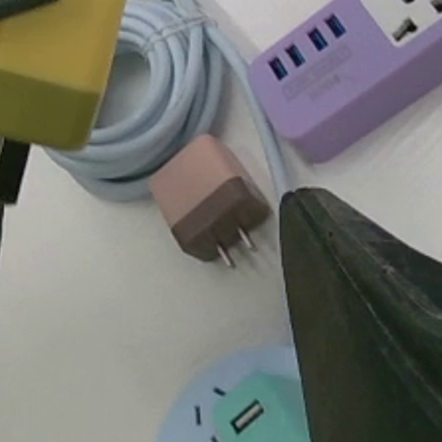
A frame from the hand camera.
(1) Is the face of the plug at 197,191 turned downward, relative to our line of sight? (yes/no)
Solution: No
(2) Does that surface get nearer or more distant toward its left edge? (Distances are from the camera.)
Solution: More distant
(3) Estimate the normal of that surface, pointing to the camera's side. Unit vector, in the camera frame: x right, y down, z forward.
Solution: x=-0.50, y=-0.30, z=-0.81
